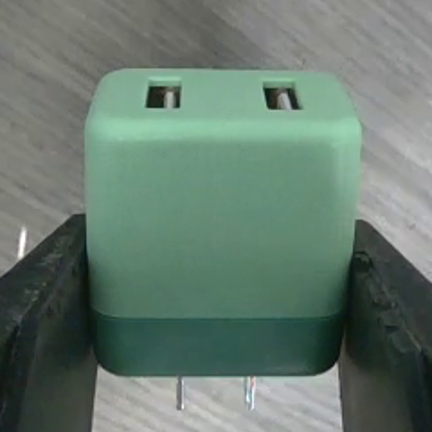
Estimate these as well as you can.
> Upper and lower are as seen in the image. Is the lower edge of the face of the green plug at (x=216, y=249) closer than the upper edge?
no
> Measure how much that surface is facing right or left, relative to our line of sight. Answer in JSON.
{"direction": "none", "degrees": 0}
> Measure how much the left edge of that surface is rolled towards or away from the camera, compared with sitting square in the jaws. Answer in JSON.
{"direction": "towards", "degrees": 1}
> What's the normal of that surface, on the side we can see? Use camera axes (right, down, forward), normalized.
x=0.01, y=0.39, z=-0.92
